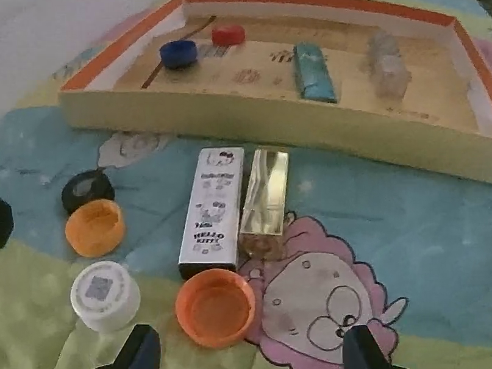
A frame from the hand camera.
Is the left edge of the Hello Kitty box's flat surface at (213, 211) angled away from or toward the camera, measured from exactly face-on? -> away from the camera
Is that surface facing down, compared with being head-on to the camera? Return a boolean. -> false
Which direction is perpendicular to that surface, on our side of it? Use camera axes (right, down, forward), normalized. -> x=-0.08, y=-0.71, z=-0.70
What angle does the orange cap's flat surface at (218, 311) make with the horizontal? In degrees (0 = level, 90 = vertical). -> 9°
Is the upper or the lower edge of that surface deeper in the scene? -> the upper edge
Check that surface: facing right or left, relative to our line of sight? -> left
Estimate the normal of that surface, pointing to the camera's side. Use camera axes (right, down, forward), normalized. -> x=-0.12, y=-0.60, z=-0.79
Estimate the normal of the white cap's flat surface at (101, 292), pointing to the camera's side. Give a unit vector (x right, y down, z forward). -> x=-0.07, y=-0.69, z=-0.72
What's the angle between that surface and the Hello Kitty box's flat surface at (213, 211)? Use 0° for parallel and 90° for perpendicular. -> 2°
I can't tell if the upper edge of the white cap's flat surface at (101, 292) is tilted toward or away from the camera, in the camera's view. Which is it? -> away from the camera
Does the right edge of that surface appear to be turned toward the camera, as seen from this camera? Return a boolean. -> true
